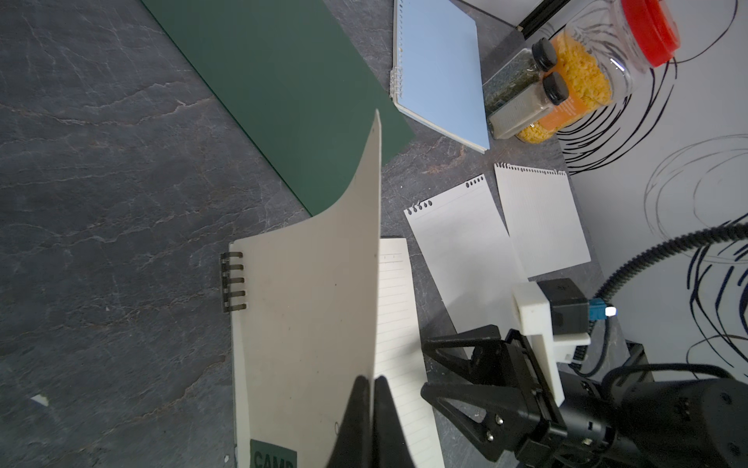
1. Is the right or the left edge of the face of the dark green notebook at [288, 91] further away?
right
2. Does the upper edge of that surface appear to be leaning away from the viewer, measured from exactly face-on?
yes
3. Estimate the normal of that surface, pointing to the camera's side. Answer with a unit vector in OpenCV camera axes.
x=0.50, y=-0.24, z=-0.83
